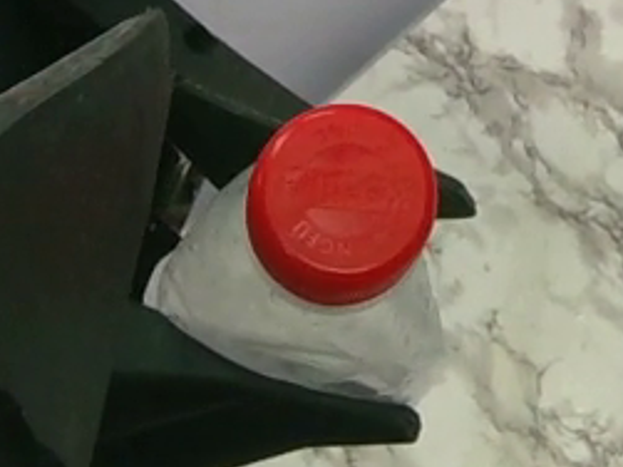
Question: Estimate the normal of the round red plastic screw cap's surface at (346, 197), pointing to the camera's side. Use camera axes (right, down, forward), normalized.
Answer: (0.08, -0.21, -0.97)

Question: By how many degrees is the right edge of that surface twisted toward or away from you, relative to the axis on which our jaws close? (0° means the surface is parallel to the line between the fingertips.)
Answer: 13° away

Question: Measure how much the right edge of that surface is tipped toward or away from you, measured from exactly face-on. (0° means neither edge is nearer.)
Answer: 7° away

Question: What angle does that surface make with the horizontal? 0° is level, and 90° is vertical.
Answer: 34°

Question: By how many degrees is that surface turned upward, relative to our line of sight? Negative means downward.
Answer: 14

